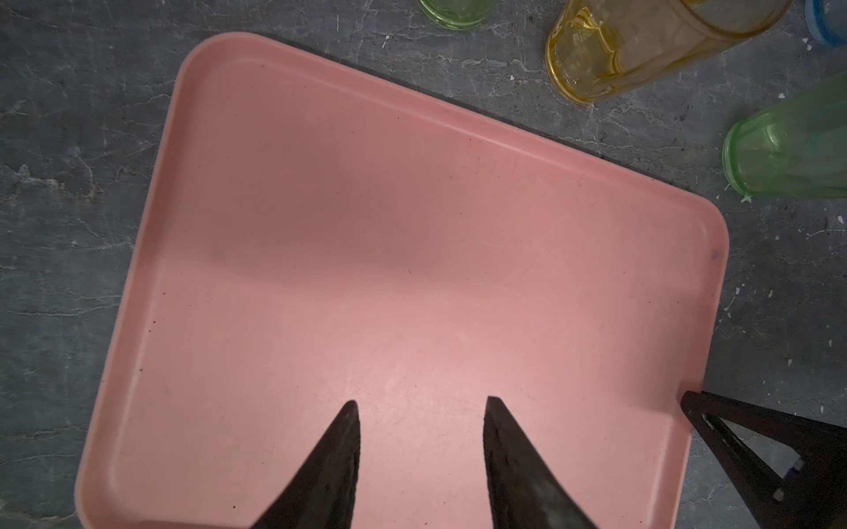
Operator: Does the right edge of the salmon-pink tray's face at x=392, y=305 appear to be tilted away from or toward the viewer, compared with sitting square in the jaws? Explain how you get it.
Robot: Normal (right, down, forward): (0.18, 0.06, -0.98)
Line between the fingertips: (1.00, 0.00, 0.01)
Result: Away
